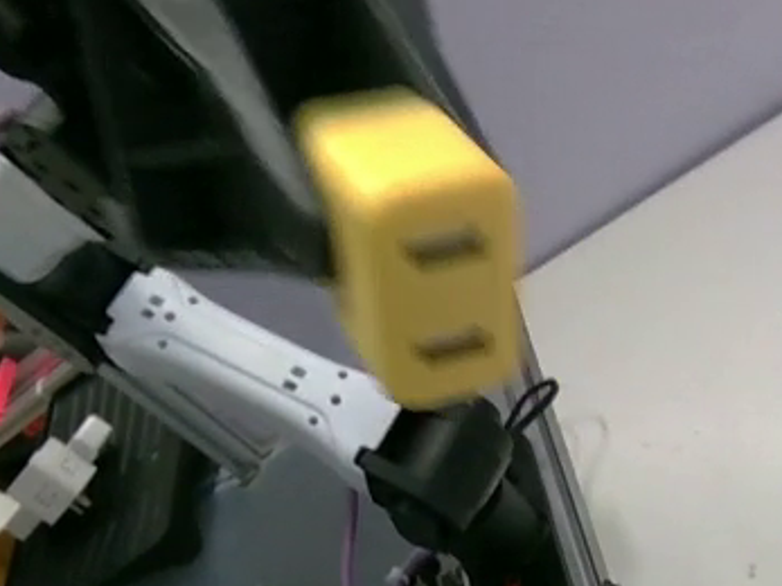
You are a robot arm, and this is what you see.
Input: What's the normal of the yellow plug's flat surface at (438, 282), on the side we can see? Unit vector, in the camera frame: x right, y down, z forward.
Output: x=0.23, y=0.38, z=-0.90
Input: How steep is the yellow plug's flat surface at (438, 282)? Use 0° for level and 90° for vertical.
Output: 88 degrees
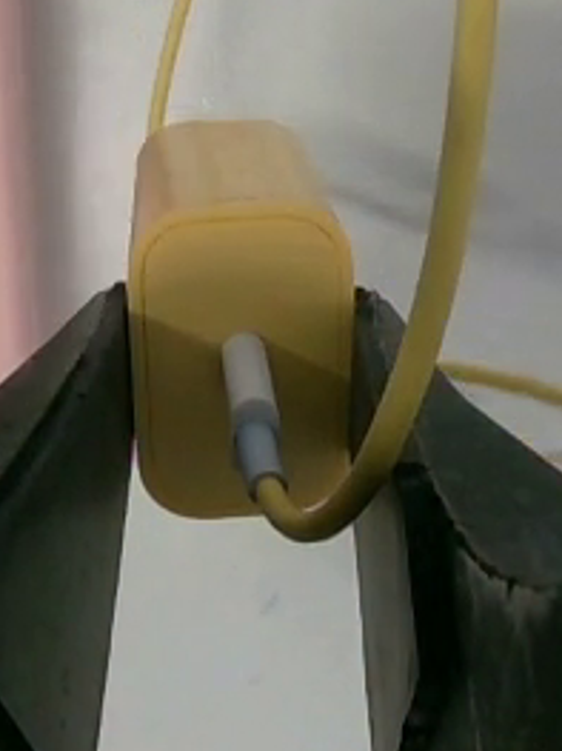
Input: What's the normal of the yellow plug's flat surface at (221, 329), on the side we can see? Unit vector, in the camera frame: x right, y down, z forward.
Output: x=0.04, y=0.43, z=-0.90
